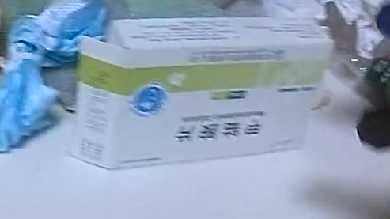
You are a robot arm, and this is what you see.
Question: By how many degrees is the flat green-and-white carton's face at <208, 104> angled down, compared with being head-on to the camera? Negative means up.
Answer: 38

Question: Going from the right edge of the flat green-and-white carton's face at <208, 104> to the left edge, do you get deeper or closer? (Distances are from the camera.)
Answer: Closer.

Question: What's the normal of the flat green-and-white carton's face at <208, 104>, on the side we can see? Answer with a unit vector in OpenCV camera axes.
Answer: [0.39, 0.57, -0.72]

